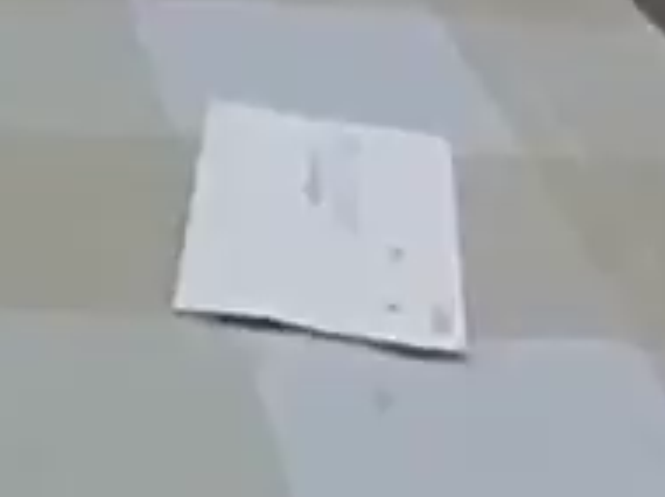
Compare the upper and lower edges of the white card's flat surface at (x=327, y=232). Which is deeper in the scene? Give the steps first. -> Normal (right, down, forward): x=0.14, y=-0.90, z=-0.41
Result: upper
